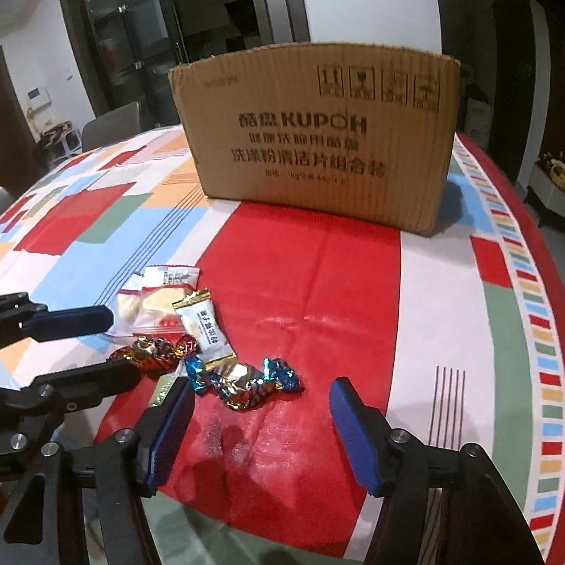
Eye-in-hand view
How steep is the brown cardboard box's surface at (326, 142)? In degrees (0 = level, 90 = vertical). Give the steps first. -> Normal (right, down, forward): (-0.40, 0.72, -0.56)
Up: (-0.10, -0.67, -0.73)
Result: 88°
